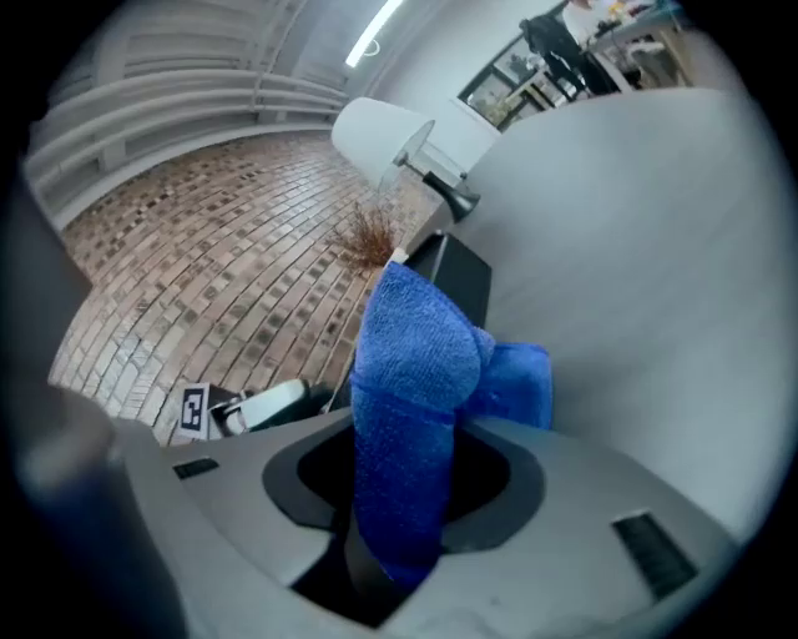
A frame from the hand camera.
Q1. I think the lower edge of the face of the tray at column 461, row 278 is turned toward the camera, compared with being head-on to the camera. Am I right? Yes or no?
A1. yes

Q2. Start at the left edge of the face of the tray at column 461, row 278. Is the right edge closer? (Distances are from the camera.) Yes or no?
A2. no

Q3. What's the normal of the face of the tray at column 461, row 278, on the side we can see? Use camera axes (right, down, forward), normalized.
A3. x=0.41, y=-0.19, z=-0.89

